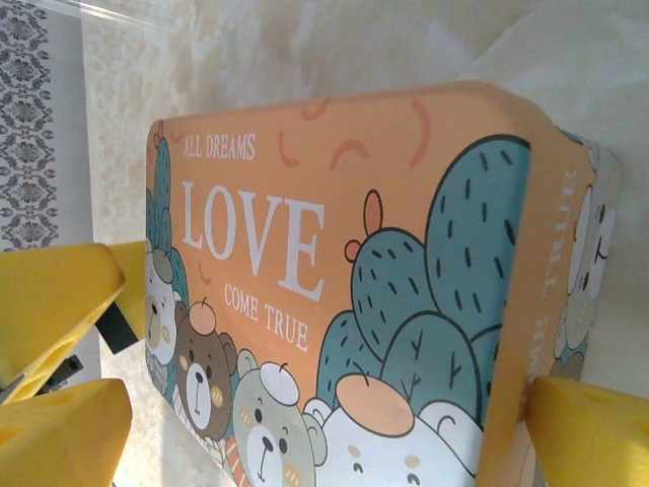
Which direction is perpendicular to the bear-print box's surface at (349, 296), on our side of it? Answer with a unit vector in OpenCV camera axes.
(-0.74, 0.06, -0.67)
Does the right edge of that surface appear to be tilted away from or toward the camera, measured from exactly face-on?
toward
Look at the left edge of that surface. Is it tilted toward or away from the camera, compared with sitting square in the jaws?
away
